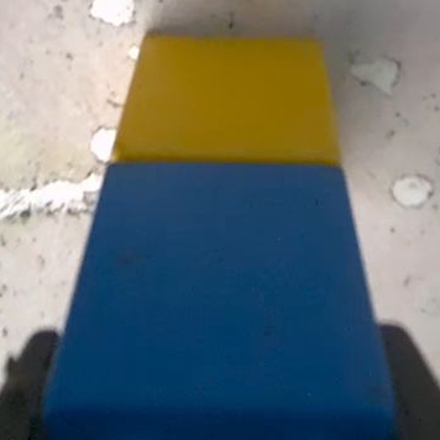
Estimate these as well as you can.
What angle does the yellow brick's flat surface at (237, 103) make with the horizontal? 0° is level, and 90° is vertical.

89 degrees.

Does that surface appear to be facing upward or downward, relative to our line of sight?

Up.

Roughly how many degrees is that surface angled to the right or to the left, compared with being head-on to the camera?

4 degrees right.

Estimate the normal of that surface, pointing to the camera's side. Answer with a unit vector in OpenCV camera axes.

[0.03, -0.84, -0.55]

